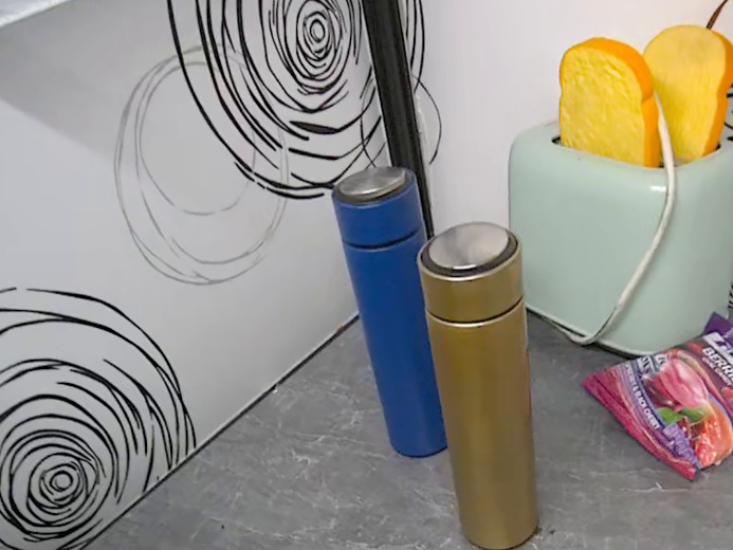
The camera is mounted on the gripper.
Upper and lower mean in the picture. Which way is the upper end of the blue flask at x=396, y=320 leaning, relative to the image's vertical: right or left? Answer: Left
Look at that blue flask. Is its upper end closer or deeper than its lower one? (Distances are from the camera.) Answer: Closer
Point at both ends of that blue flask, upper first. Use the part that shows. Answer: x=370, y=167 and x=419, y=457
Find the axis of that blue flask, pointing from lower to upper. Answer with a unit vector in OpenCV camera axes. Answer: x=-0.17, y=-0.88, z=-0.44
